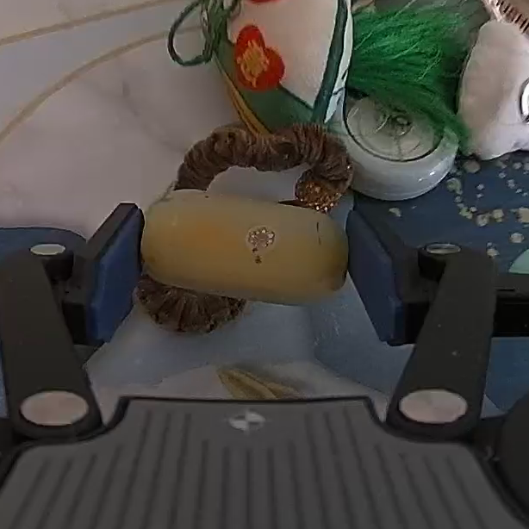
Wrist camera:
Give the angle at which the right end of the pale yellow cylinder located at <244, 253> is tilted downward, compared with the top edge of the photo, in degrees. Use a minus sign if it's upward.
8
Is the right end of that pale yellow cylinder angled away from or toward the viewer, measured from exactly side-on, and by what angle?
Toward by 6 degrees
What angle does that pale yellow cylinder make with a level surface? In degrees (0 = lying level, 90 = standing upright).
5 degrees
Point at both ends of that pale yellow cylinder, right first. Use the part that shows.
<347, 265> and <142, 237>
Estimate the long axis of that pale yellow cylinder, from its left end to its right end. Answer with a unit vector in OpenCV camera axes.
(0.99, 0.14, -0.07)
